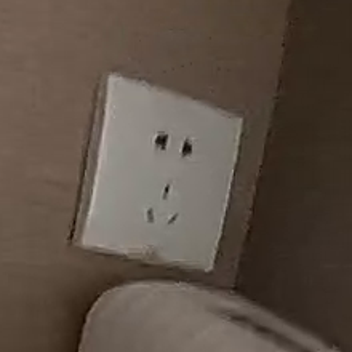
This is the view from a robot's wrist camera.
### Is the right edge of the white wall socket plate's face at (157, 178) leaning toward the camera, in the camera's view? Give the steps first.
Normal (right, down, forward): [0.67, 0.18, -0.72]
Result: No

